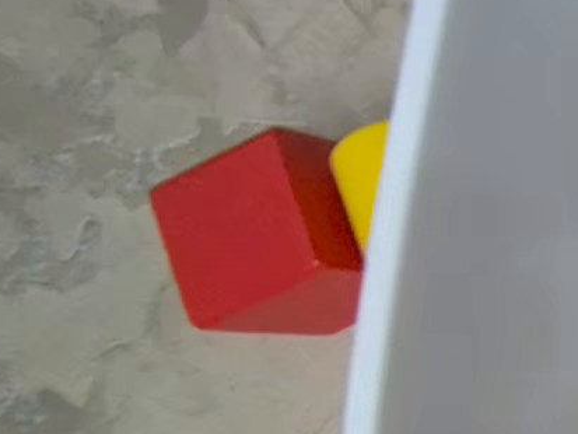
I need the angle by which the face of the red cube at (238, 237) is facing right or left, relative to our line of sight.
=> Left by 49 deg.
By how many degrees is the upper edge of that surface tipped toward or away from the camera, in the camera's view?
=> Away by 8 deg.
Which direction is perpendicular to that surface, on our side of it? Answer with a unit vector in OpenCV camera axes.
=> x=-0.74, y=-0.10, z=-0.67
